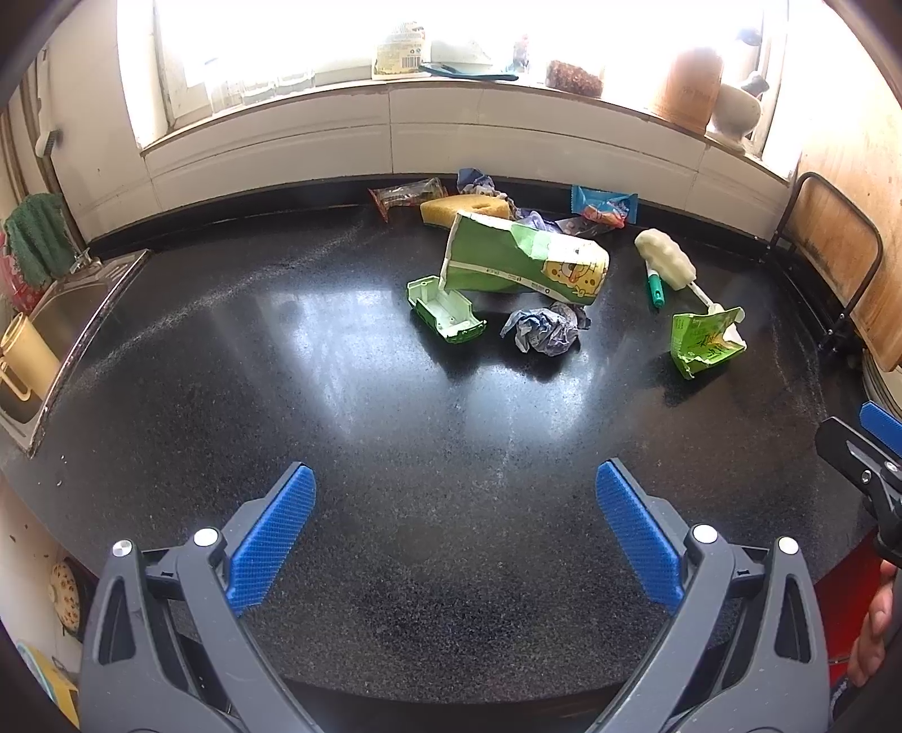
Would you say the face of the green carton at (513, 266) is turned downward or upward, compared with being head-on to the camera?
down
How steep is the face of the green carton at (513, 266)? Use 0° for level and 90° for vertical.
68 degrees
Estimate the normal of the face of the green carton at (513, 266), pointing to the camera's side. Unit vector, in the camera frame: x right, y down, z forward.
[-0.14, 0.50, -0.86]
